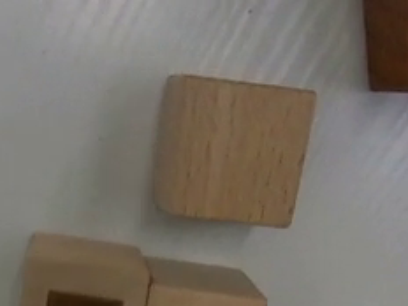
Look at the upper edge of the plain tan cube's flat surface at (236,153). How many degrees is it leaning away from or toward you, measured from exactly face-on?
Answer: toward by 5 degrees
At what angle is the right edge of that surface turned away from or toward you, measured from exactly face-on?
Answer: away by 12 degrees
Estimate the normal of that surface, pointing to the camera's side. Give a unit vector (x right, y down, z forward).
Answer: x=0.16, y=0.08, z=-0.98
